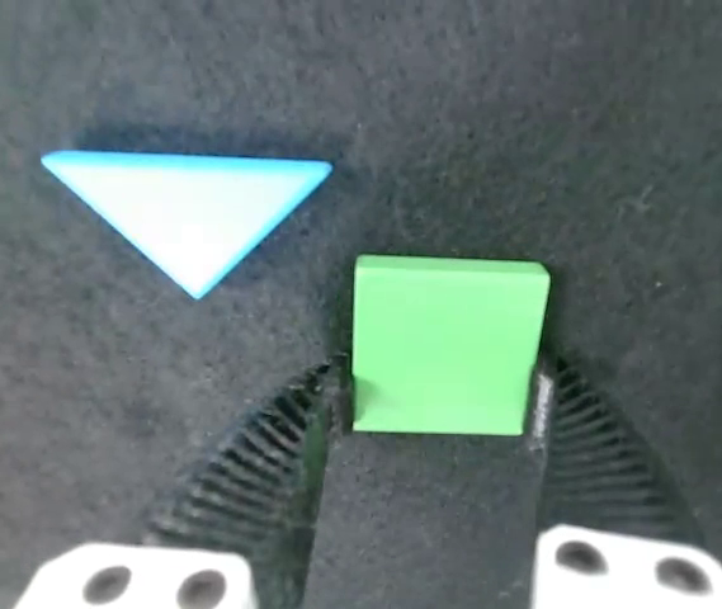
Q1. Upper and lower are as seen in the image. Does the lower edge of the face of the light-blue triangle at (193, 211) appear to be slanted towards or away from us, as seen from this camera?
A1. away

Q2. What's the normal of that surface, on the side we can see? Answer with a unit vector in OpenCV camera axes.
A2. [-0.05, 0.36, -0.93]

